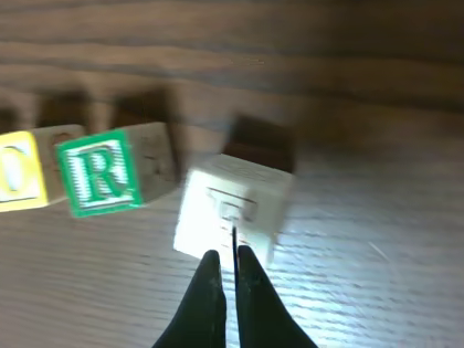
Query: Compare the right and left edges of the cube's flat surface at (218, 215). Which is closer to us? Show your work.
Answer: Normal (right, down, forward): [-0.26, 0.17, -0.95]
Result: The right edge
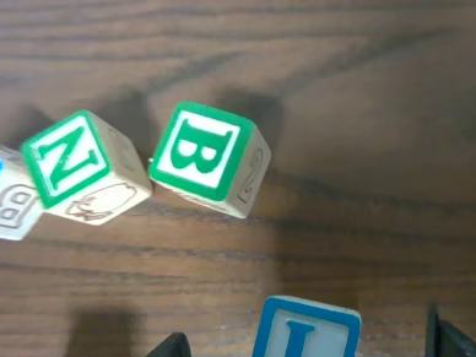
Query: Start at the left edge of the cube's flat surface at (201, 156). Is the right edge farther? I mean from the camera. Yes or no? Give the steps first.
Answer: Normal (right, down, forward): [-0.28, -0.29, -0.92]
Result: No
